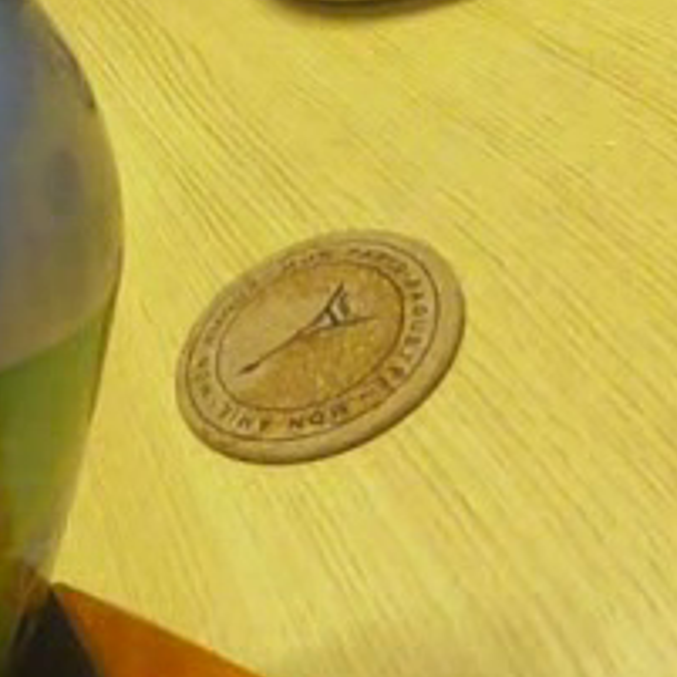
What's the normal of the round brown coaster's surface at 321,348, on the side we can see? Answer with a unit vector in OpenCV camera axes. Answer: (-0.38, -0.59, -0.71)
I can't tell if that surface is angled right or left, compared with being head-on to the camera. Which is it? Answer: Left
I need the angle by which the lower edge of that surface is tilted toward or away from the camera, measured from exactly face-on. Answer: Toward by 39 degrees
